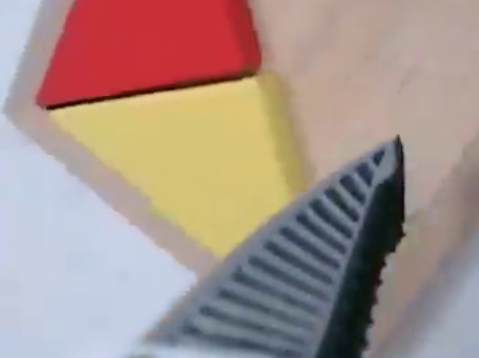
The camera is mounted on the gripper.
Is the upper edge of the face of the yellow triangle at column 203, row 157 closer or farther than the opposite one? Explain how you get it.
Normal (right, down, forward): [-0.53, 0.37, -0.76]
Result: closer
